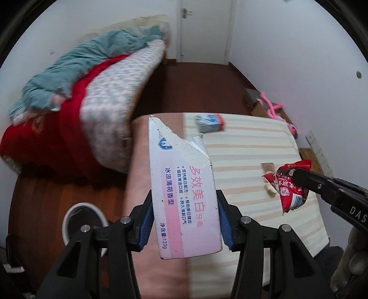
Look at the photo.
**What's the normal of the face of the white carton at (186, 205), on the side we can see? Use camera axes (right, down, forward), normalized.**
(0.02, -0.40, -0.92)

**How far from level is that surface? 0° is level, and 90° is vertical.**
15 degrees

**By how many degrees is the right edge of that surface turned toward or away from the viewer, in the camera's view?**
away by 3 degrees

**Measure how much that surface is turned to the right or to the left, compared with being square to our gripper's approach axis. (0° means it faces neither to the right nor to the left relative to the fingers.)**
right by 1 degree

